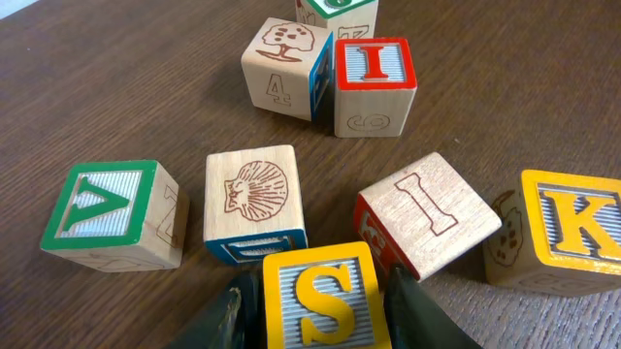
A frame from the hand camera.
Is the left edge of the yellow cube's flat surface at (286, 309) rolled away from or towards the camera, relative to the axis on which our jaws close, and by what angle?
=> Away from the camera by 2°
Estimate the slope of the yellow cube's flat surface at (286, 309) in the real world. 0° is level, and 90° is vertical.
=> 4°
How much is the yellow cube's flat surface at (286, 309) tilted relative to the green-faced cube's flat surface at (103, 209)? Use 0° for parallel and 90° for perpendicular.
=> 3°
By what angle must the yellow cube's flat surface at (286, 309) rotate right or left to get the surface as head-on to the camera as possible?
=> Turn it right by 6°
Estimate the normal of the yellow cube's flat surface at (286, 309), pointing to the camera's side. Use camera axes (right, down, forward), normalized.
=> [-0.04, -0.43, -0.90]
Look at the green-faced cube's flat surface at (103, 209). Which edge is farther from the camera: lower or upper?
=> The upper edge
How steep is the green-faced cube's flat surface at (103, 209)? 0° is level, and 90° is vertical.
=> 2°
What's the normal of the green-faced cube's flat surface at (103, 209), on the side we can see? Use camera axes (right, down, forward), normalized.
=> [-0.03, -0.47, -0.88]
